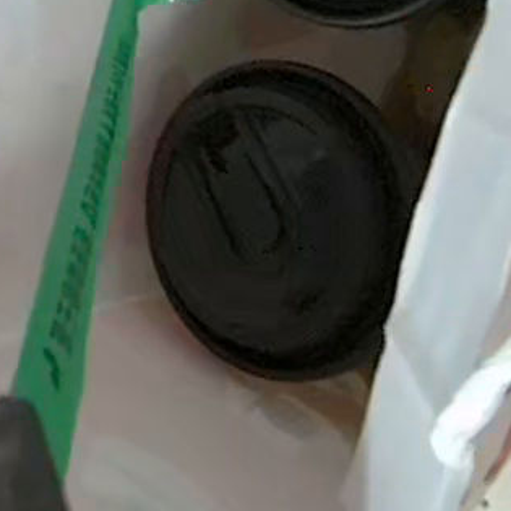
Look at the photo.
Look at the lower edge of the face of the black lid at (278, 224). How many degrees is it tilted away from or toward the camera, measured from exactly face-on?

Away by 3°.

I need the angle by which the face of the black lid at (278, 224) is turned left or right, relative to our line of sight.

Left by 18°.

